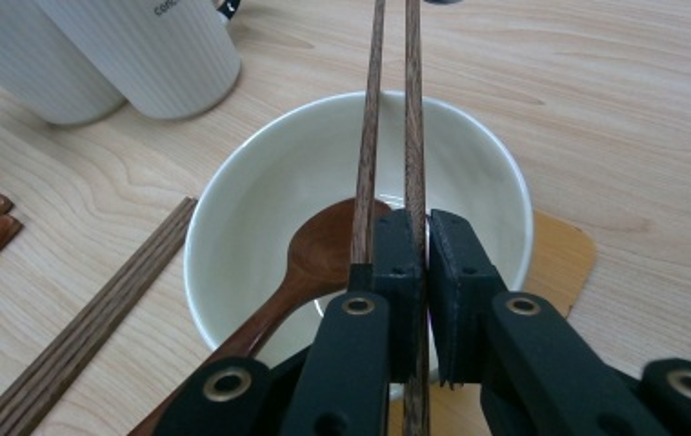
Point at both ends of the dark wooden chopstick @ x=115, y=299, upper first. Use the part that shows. x=197, y=201 and x=1, y=433
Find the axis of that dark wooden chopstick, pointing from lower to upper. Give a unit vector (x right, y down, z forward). [0.50, -0.79, 0.34]
